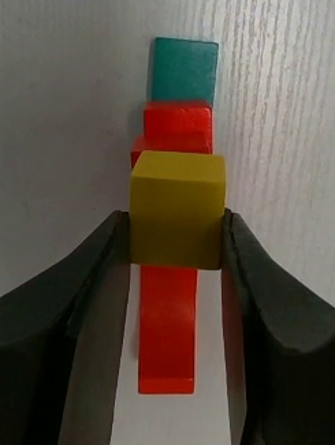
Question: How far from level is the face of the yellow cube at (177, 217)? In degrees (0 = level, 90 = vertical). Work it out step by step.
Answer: Normal (right, down, forward): (-0.07, 0.37, -0.93)
Up: (0.01, 0.34, -0.94)
Result: 5 degrees

